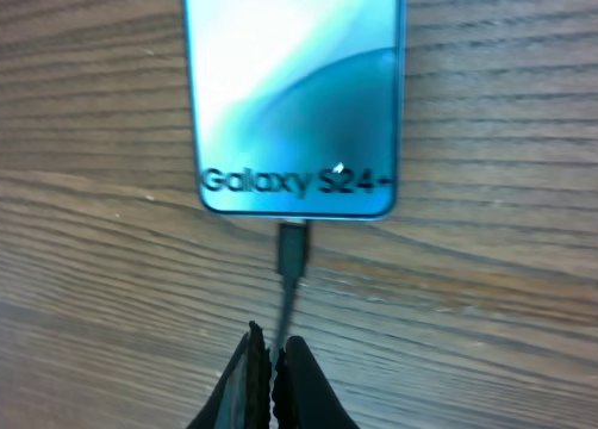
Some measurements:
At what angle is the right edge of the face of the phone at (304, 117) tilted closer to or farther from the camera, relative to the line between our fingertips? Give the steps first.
Normal (right, down, forward): (-0.16, 0.29, -0.95)
Line between the fingertips: (1.00, 0.01, 0.03)
Result: closer by 11°
